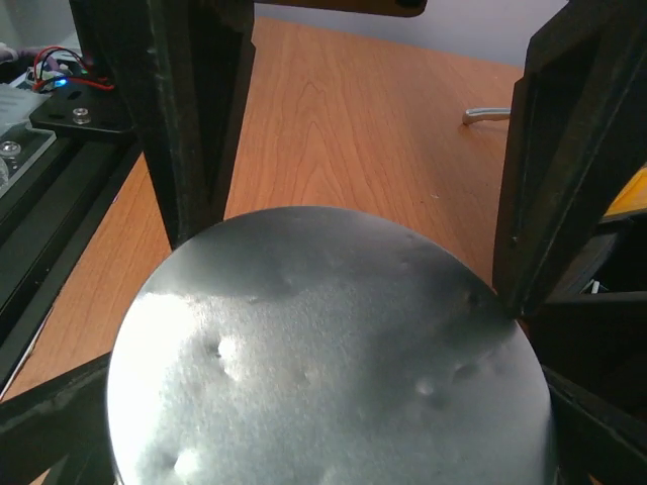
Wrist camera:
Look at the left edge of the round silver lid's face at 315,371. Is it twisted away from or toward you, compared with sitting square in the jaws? Toward me.
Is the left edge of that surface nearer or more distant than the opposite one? Nearer.
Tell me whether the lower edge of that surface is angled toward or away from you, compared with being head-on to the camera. Toward me.
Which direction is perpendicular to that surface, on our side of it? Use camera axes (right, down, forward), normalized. (0.15, -0.69, -0.70)
